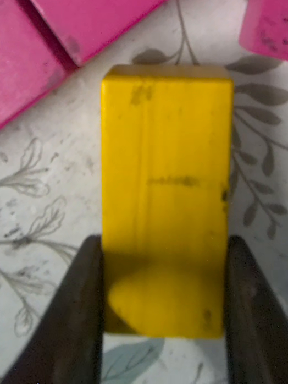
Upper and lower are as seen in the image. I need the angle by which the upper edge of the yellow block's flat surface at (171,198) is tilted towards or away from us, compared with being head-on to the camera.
Towards by 26°.
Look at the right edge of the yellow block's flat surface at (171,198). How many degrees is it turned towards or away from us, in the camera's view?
0°.
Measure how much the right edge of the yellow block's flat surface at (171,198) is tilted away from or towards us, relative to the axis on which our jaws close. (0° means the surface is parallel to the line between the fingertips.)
0°.
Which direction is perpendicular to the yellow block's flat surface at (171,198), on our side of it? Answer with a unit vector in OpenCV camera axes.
[-0.06, 0.42, -0.91]
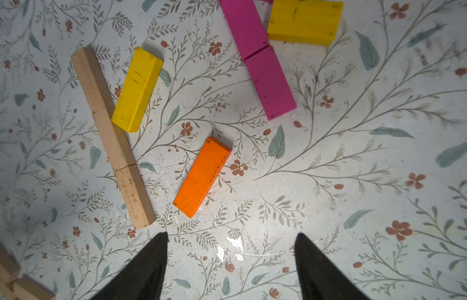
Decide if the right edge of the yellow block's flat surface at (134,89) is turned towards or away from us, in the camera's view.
Towards.
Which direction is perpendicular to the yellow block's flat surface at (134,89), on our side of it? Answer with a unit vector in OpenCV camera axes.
[-0.20, 0.12, -0.97]
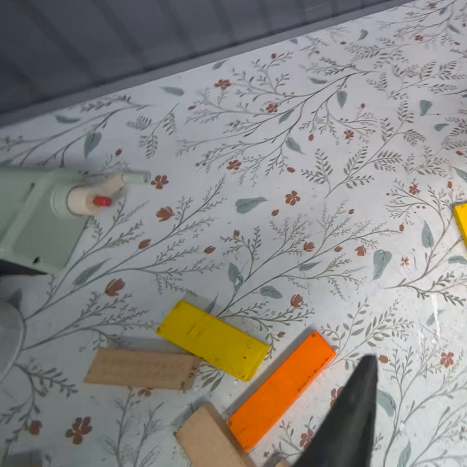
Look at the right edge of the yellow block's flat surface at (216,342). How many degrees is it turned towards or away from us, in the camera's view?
Towards by 23°.
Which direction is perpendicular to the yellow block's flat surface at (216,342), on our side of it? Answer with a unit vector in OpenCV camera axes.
[-0.35, -0.39, -0.85]
